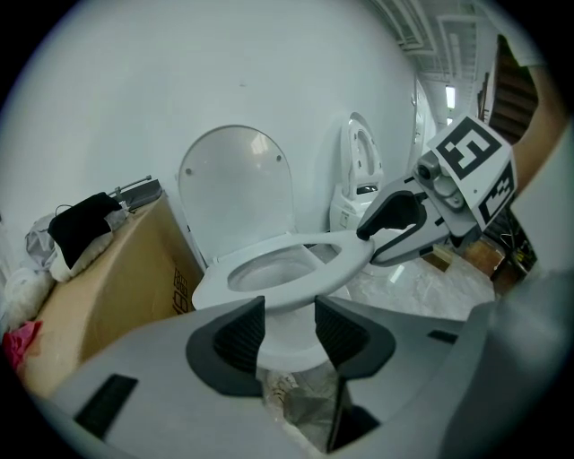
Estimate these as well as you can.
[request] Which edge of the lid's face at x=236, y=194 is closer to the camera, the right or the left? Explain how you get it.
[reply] Normal (right, down, forward): [0.52, 0.35, -0.78]
Result: Left.
